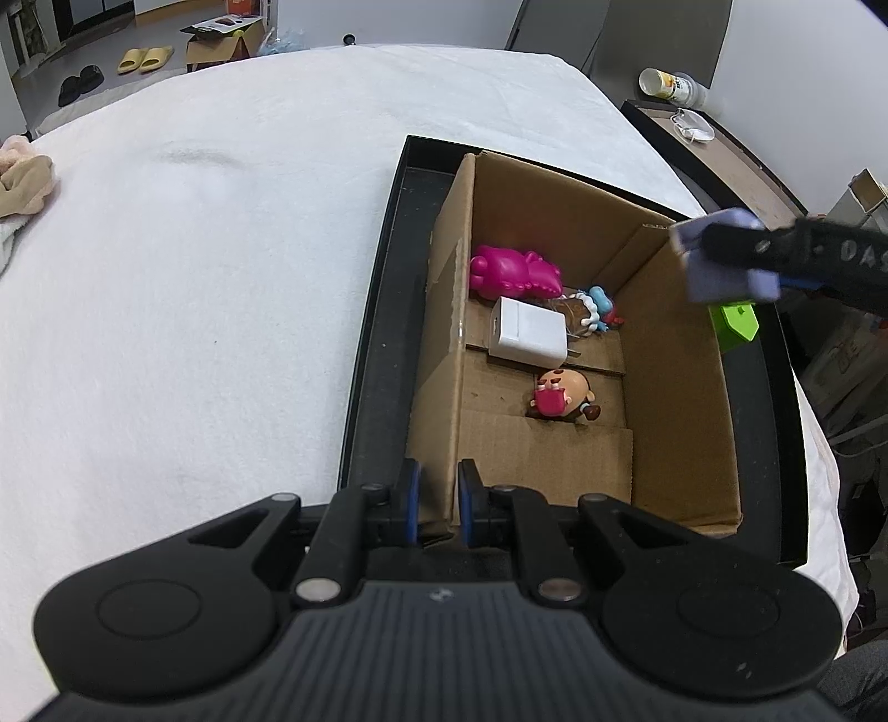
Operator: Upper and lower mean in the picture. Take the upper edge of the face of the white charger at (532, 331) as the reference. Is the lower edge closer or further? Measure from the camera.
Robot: Closer
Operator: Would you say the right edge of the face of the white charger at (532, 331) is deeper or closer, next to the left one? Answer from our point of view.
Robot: Deeper
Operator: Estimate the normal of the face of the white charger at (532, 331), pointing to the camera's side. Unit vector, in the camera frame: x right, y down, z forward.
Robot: (0.24, -0.37, -0.90)
